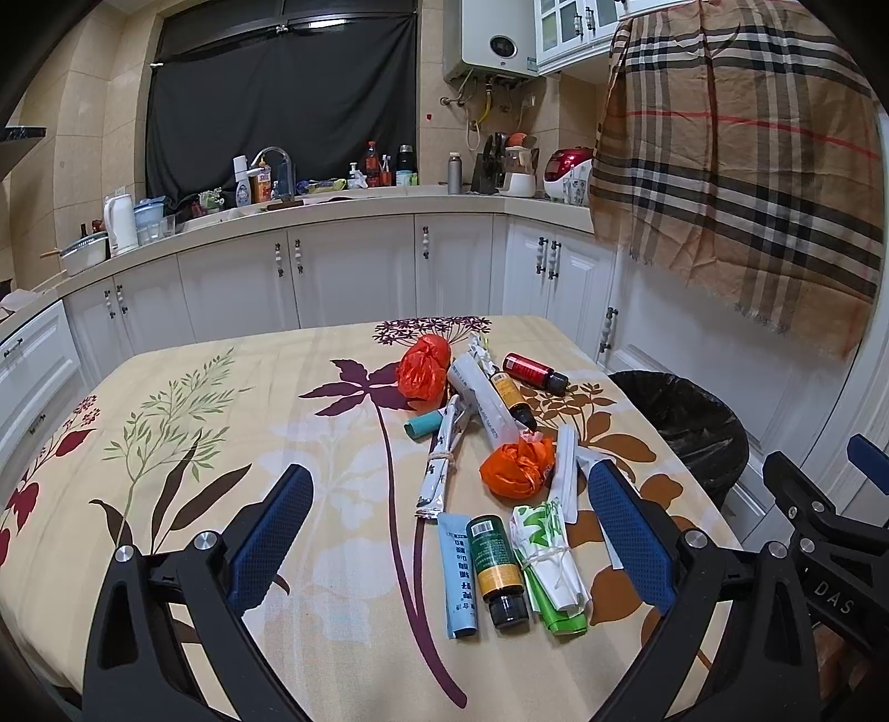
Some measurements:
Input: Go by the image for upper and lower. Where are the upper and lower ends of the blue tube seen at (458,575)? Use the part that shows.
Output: (451,512) and (465,638)
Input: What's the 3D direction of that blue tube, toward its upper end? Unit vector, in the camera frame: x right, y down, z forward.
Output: x=-0.06, y=-0.39, z=0.92
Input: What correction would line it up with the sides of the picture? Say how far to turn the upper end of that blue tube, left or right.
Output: turn it right by 6 deg
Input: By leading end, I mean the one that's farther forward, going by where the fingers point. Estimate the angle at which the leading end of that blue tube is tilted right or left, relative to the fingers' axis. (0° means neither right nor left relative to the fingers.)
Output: left by 4 deg
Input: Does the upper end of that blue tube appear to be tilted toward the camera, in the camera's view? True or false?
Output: false
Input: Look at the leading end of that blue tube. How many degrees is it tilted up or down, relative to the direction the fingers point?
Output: up by 10 deg
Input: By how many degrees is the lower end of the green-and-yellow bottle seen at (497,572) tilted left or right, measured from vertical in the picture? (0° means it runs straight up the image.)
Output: right by 18 deg
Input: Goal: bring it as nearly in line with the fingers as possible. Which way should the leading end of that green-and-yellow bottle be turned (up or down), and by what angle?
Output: turn it down by 21 deg
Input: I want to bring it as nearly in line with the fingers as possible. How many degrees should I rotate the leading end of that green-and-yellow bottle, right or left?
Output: turn it right by 12 deg
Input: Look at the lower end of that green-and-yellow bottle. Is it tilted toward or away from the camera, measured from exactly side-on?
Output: toward
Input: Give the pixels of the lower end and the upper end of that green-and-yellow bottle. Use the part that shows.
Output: (514,627) and (479,516)
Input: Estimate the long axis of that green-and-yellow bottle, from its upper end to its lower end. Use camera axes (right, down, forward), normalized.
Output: x=0.19, y=0.55, z=-0.81
